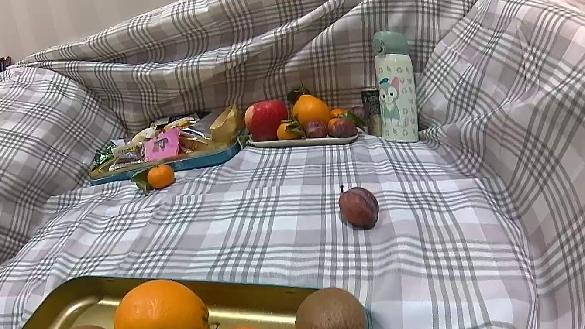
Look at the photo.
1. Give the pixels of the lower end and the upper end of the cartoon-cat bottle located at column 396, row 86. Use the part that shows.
column 399, row 141 and column 388, row 31
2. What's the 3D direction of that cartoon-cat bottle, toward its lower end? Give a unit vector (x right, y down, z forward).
x=0.09, y=0.98, z=0.18
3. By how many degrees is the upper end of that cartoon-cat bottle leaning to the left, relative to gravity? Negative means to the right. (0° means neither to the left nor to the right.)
2
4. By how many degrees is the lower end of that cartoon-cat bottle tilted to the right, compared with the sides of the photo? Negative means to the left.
6
